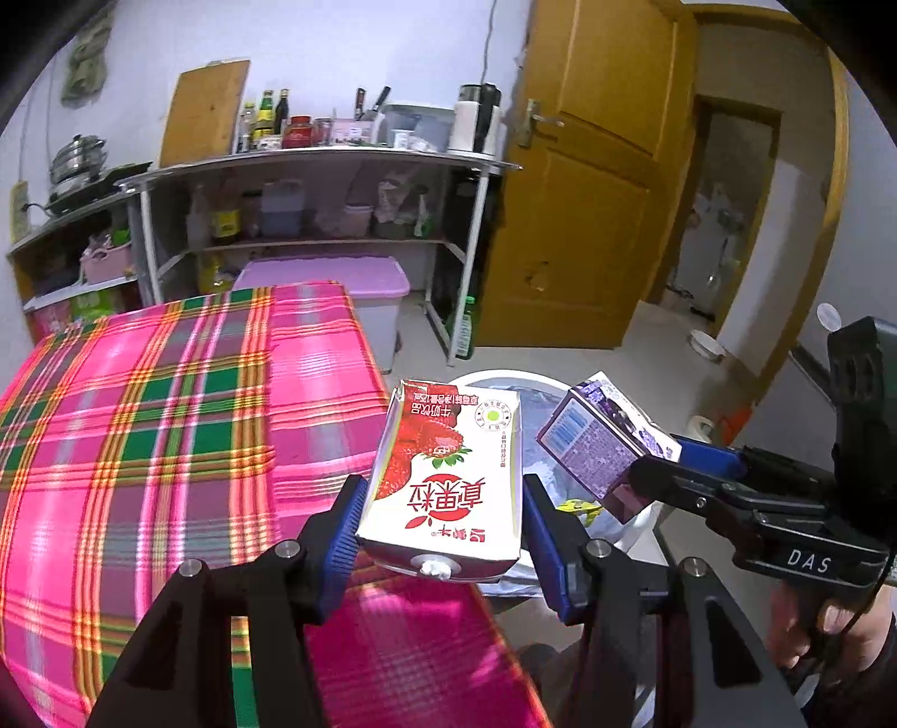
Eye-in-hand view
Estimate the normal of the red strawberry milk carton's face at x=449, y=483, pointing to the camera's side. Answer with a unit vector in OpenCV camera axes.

x=0.02, y=-0.79, z=-0.61

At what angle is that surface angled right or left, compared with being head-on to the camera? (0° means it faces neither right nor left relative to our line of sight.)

Right by 1°.

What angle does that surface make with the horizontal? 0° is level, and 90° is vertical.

8°.

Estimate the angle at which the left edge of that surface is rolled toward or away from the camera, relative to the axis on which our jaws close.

0°.

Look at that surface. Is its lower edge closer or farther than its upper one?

Closer.

